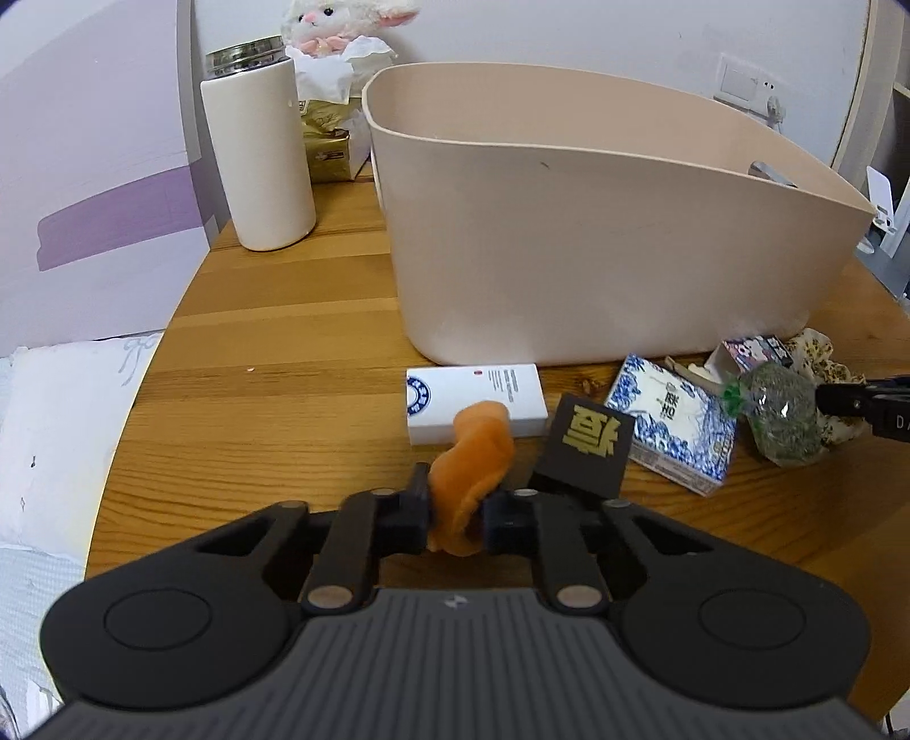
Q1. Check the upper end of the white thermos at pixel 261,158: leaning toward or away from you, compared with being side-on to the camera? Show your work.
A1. Ends: upper 246,68; lower 282,248
Axis, lower to upper (right, down, forward): [0.04, -0.63, -0.78]
Result: Toward me.

